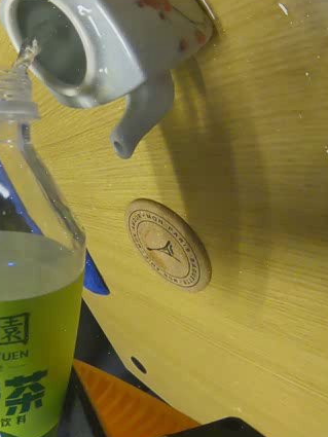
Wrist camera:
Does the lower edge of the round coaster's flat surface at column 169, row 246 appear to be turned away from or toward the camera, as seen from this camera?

away

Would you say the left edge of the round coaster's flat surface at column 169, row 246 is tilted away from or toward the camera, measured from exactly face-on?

away

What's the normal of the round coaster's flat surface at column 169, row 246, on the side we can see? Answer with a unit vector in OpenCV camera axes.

(-0.66, 0.57, -0.50)

